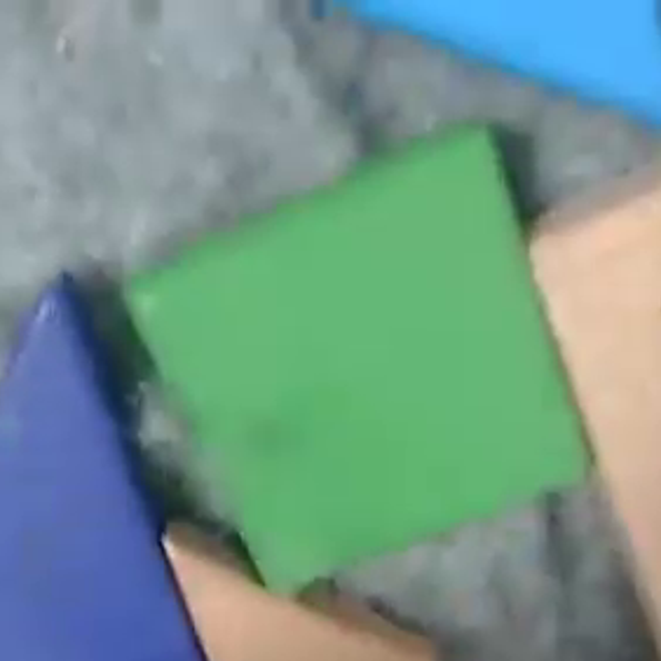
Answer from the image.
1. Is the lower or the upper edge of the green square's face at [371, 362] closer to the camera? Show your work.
Normal (right, down, forward): [0.06, 0.28, -0.96]
Result: the upper edge
